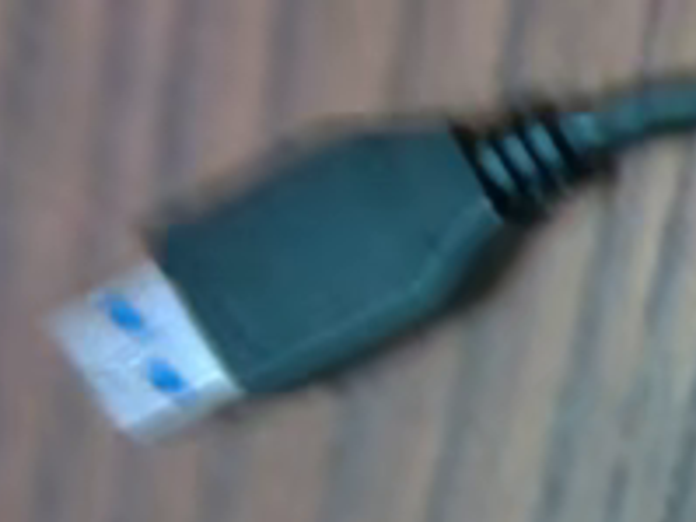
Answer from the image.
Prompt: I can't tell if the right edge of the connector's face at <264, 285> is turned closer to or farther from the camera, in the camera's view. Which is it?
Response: Closer

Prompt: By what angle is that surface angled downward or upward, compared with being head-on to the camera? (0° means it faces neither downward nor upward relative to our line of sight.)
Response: Up by 6°

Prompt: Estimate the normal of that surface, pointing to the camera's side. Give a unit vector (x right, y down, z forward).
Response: x=-0.54, y=-0.11, z=-0.84

